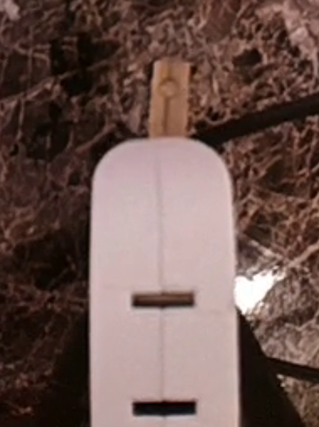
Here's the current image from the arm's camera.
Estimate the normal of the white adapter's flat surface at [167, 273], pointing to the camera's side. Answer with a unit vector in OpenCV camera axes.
[0.03, -0.09, -1.00]
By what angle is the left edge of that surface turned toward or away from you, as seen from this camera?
2 degrees toward.
